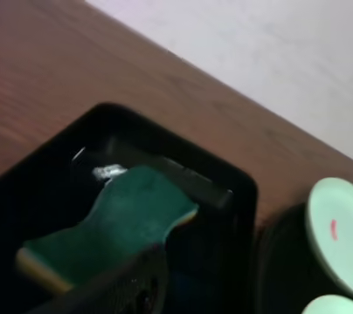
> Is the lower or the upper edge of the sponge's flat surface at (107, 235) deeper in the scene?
upper
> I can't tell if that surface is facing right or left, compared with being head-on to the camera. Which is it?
right
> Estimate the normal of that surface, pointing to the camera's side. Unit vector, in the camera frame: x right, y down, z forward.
(0.36, -0.63, -0.68)
